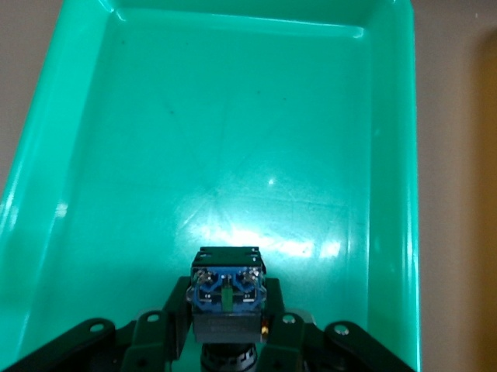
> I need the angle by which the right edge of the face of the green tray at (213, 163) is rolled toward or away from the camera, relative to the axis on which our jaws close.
1° toward.
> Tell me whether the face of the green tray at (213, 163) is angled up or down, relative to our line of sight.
Up.
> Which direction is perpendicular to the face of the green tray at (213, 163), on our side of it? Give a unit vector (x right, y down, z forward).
[-0.02, -0.25, -0.97]
